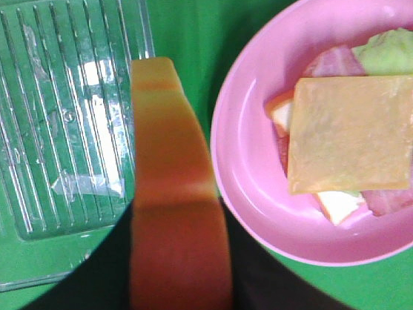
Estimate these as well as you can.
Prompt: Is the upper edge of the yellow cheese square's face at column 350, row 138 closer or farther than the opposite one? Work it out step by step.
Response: Normal (right, down, forward): (0.12, 0.28, -0.95)
Result: closer

